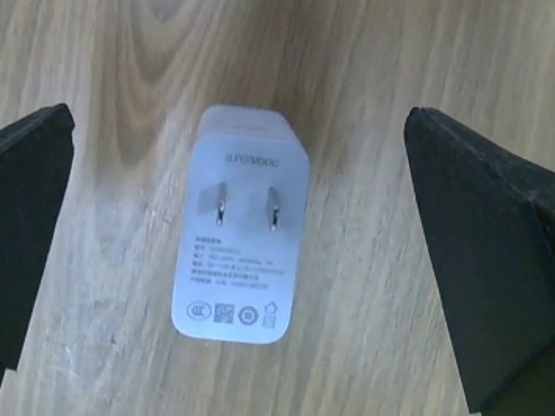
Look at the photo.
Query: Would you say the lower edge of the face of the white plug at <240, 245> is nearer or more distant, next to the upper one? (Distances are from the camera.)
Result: More distant
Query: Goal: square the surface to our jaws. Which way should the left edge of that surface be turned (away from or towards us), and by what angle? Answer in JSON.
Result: {"turn": "away", "degrees": 3}
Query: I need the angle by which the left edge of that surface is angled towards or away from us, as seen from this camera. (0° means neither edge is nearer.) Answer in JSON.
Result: {"direction": "towards", "degrees": 1}
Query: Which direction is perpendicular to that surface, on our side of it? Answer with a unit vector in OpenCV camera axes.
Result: [0.08, 0.30, -0.95]
